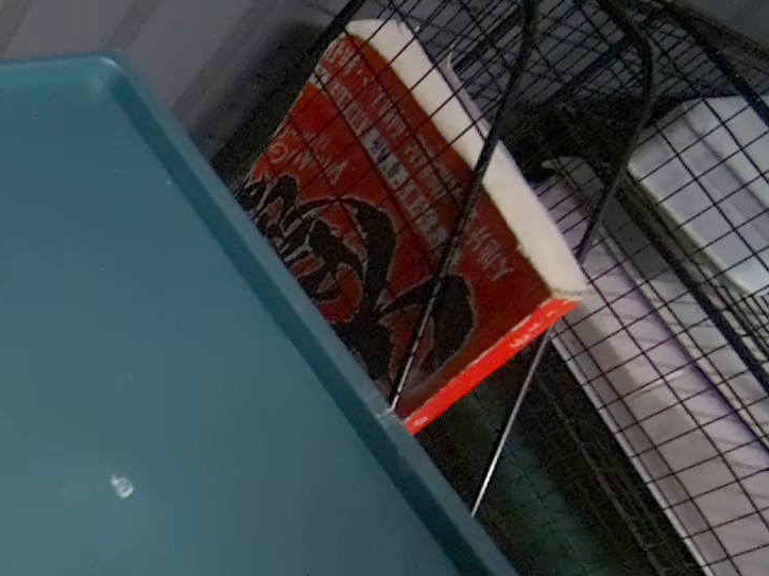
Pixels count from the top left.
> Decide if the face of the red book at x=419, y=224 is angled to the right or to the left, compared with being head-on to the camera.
left
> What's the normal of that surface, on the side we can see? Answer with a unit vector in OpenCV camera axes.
(-0.68, -0.04, -0.73)
